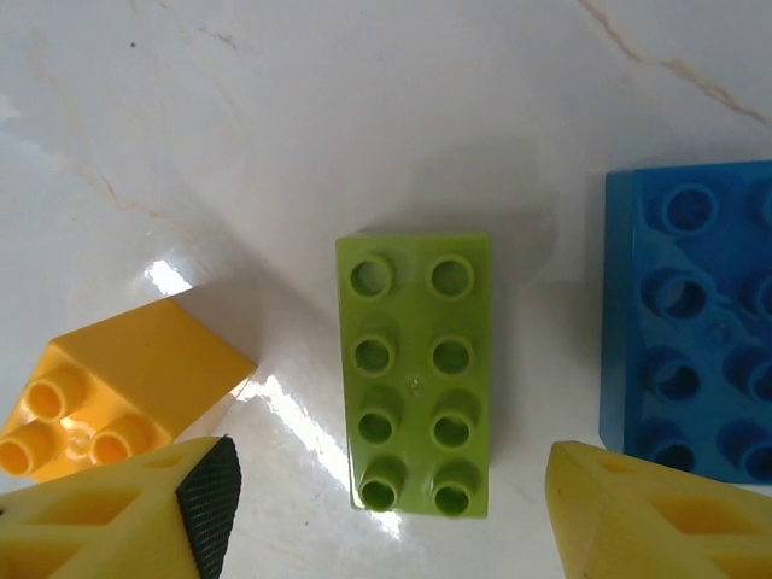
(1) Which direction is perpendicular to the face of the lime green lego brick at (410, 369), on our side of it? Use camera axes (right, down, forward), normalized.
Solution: (-0.16, 0.22, -0.96)
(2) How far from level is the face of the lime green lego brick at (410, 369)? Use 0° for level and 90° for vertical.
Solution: 1 deg
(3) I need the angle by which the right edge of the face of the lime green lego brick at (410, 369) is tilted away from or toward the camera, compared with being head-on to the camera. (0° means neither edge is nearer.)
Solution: 7 deg toward
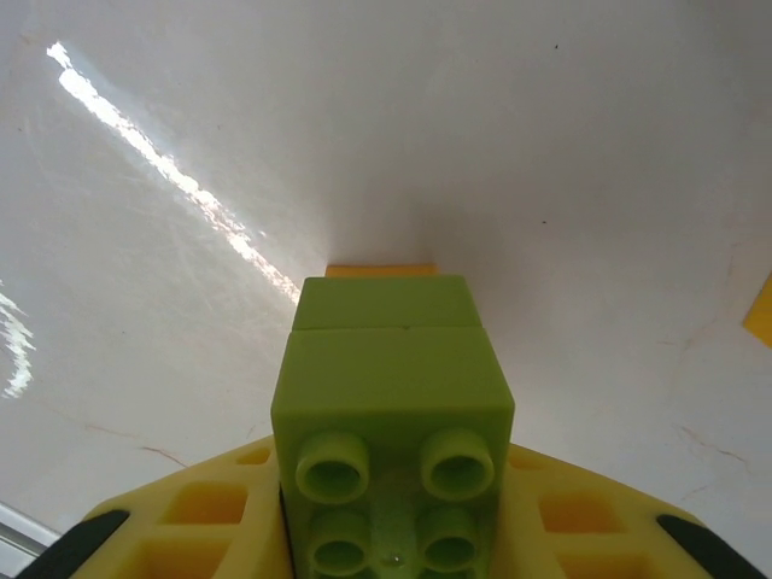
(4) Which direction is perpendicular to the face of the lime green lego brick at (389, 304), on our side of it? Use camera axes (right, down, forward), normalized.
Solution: (-0.02, -0.88, -0.48)
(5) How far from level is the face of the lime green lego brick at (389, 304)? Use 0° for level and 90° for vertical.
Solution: 90 deg
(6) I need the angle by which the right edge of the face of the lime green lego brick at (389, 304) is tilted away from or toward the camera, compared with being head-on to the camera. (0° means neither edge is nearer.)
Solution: 2 deg toward
